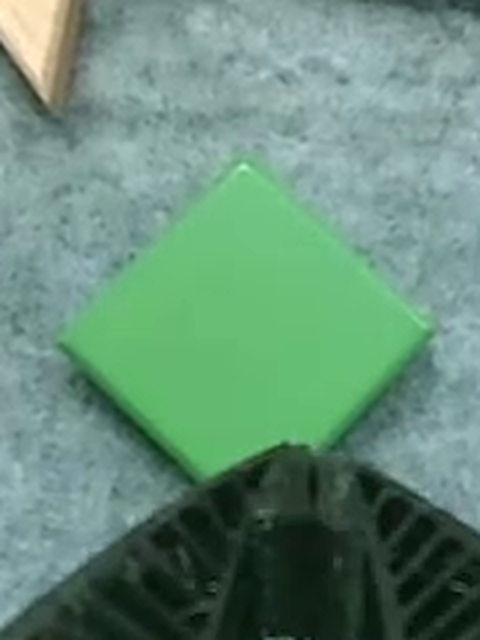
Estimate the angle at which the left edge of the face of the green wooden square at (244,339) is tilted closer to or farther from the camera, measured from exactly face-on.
farther from the camera by 5°
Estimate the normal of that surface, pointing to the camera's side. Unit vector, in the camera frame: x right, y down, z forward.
(-0.08, -0.13, -0.99)
